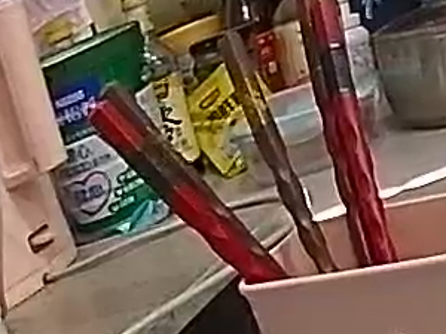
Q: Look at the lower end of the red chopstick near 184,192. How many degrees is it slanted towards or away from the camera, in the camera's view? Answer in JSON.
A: {"direction": "away", "degrees": 10}
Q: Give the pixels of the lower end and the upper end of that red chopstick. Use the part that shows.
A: 273,287 and 99,97
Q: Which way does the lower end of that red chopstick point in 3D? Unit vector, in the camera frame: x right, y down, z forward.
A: x=0.67, y=0.72, z=0.17
